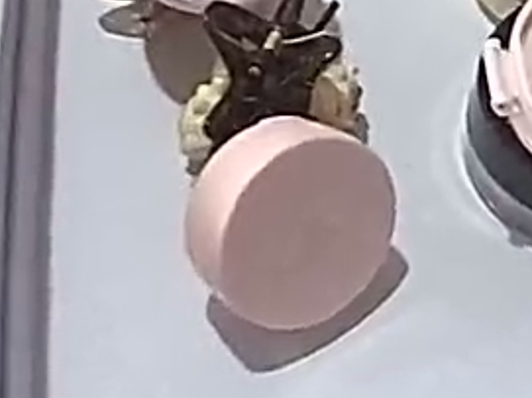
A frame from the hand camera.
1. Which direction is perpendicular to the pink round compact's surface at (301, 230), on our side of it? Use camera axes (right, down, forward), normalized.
(0.47, 0.37, -0.80)
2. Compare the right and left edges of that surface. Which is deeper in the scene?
the right edge
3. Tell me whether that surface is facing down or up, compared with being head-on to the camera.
down
